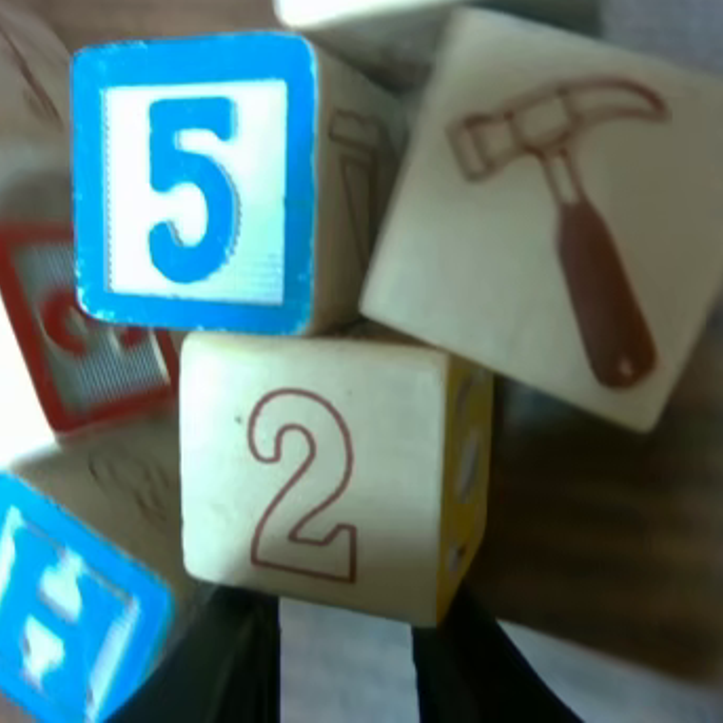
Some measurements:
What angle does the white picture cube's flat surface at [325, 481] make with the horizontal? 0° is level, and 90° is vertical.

4°

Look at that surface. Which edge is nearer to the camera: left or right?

right

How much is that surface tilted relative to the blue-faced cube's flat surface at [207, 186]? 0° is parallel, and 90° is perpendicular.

3°

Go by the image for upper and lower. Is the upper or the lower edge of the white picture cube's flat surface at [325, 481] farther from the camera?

lower

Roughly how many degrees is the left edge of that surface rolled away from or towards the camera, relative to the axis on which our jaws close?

away by 15°

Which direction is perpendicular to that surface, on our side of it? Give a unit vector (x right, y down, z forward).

(-0.27, 0.16, -0.95)

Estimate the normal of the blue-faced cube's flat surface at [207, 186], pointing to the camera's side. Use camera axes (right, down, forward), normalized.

(-0.32, 0.15, -0.94)

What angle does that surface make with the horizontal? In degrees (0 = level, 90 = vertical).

1°

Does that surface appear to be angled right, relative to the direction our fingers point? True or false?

false

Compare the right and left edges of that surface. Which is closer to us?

right

